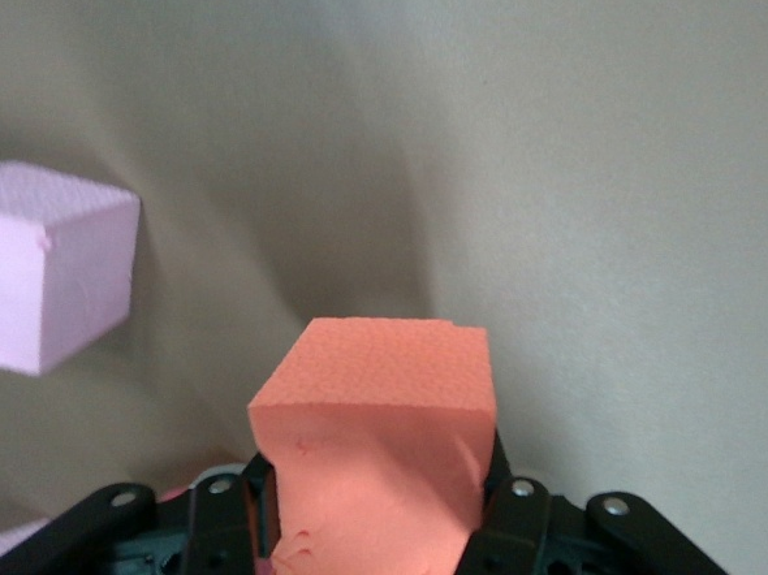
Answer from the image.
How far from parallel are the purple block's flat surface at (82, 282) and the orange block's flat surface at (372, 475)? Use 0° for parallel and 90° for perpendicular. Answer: 88°.
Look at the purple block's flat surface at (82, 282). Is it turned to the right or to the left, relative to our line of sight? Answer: Right.
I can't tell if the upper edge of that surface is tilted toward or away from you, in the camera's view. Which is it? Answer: Toward.
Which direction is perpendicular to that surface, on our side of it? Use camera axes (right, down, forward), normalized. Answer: [0.96, 0.27, -0.03]
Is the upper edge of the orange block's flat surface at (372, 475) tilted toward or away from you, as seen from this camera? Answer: Toward.
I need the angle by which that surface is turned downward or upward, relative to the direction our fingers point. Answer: Down by 8°.
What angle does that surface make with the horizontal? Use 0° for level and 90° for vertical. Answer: 5°.
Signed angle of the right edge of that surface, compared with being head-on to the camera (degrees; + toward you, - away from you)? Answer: 11
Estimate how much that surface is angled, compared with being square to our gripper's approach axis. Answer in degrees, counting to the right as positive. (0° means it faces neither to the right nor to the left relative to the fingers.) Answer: -5
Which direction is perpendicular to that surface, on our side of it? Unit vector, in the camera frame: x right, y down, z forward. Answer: [-0.15, 0.26, -0.95]
